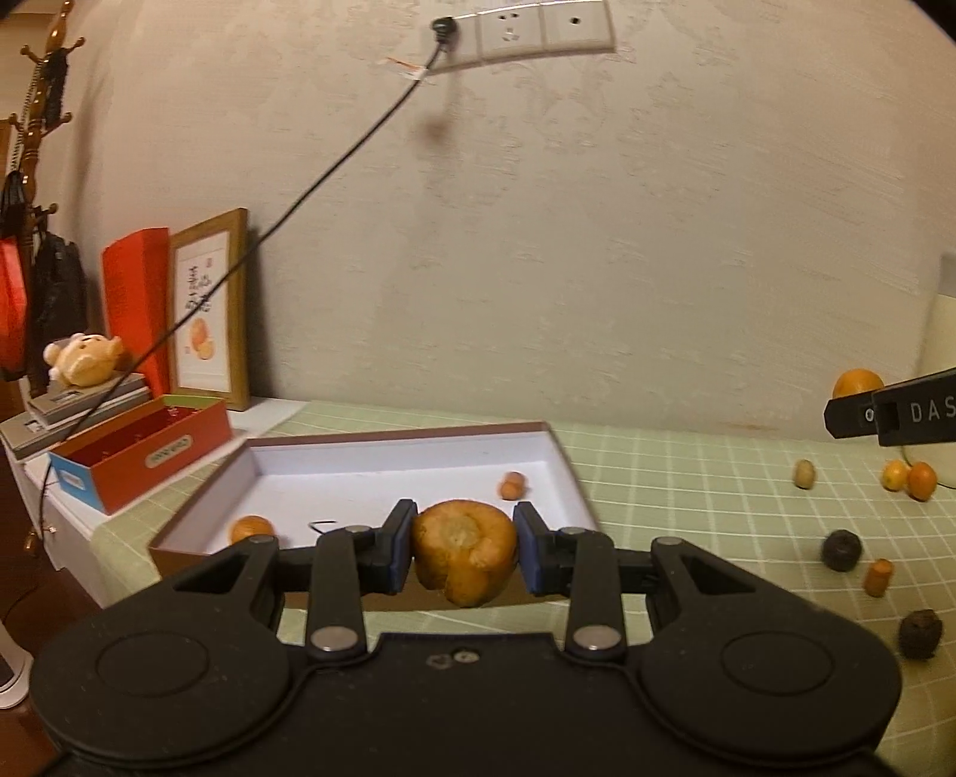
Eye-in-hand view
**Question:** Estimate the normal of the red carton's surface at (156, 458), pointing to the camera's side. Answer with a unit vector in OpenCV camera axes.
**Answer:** [0.96, 0.03, -0.28]

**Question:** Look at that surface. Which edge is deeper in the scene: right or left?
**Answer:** right

